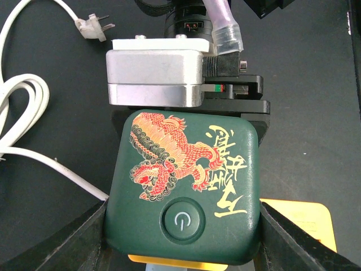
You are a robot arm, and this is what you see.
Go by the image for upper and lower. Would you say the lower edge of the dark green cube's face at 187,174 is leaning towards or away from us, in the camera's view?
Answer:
Towards.
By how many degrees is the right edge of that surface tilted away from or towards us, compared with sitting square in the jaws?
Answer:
0 degrees.
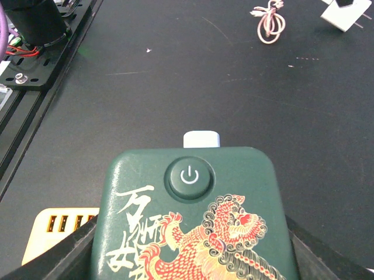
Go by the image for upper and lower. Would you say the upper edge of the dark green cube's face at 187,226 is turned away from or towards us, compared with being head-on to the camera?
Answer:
Away.
